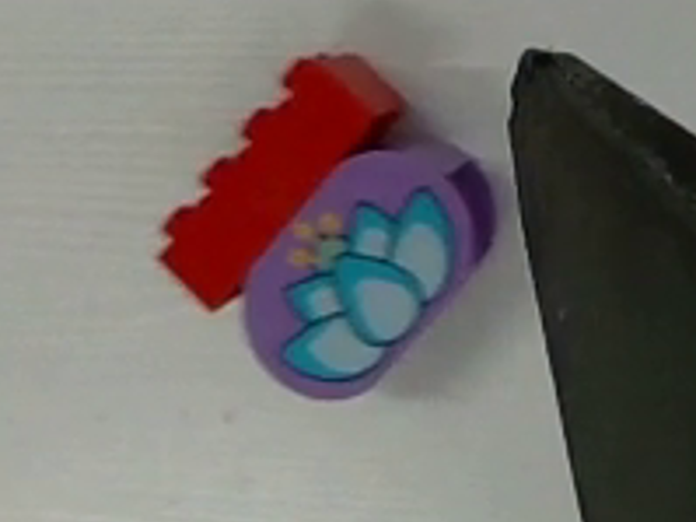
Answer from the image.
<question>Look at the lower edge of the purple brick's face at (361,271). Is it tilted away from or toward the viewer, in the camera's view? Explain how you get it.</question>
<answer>Normal (right, down, forward): [-0.28, 0.21, -0.94]
Result: away</answer>
